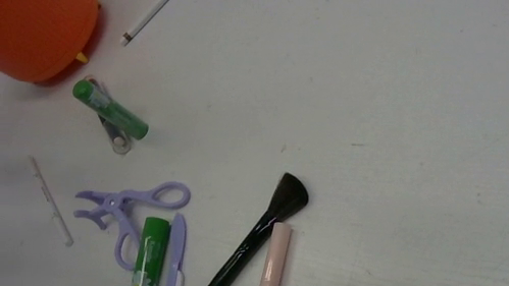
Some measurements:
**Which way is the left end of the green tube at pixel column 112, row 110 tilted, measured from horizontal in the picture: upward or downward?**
upward

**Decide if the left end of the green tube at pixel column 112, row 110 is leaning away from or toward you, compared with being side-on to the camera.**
toward me

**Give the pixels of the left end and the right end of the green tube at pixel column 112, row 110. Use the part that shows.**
column 75, row 83 and column 145, row 135

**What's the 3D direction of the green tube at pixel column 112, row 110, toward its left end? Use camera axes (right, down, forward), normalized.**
(-0.49, -0.51, -0.70)

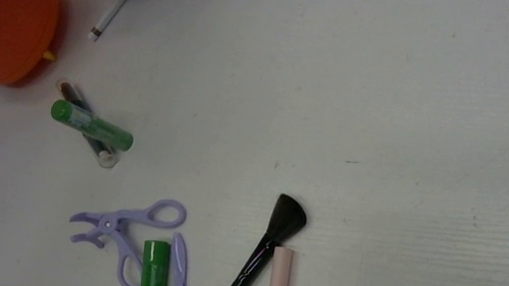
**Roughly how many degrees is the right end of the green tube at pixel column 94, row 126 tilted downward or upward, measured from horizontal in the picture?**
downward by 26°

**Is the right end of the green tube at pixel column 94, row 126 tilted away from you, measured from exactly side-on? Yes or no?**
yes

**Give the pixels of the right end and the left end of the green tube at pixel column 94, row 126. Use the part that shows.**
column 131, row 145 and column 52, row 106

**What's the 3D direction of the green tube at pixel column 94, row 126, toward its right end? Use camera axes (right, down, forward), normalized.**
(0.50, 0.37, 0.78)

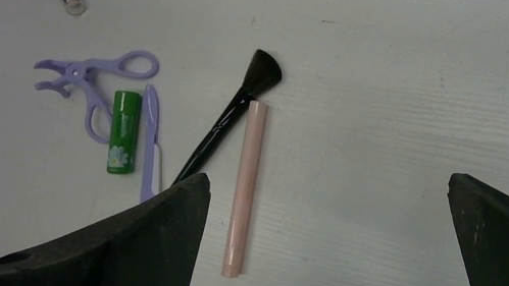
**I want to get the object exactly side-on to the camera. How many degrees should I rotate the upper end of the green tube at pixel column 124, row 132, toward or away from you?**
turn it toward me by 3°

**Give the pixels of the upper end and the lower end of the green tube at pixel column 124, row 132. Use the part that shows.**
column 128, row 91 and column 120, row 173

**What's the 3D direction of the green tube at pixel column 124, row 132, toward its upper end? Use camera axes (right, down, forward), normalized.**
(0.06, -1.00, 0.04)

